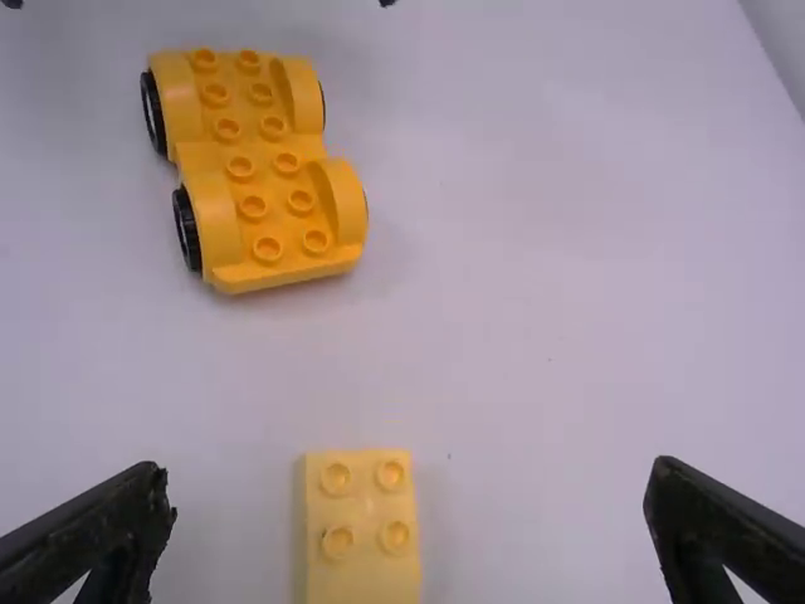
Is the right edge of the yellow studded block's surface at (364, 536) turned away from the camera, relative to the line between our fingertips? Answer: Yep.
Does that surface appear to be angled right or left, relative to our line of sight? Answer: Right.
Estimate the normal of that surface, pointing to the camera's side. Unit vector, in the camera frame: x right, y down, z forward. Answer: [0.36, -0.45, -0.81]
